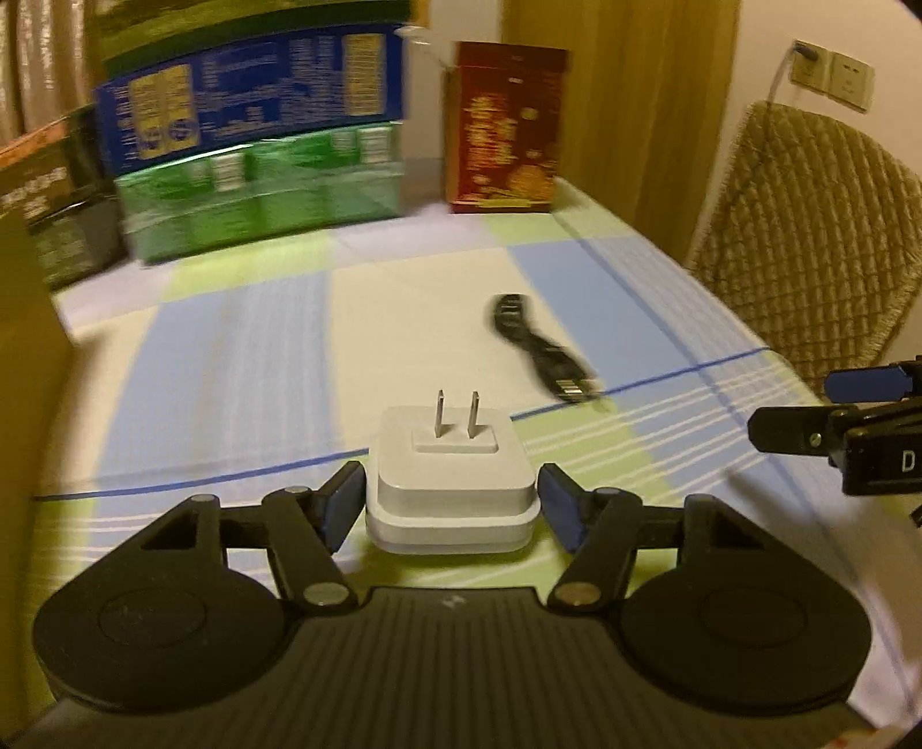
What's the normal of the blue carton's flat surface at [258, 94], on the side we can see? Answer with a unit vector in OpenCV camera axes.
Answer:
[0.28, 0.67, -0.68]
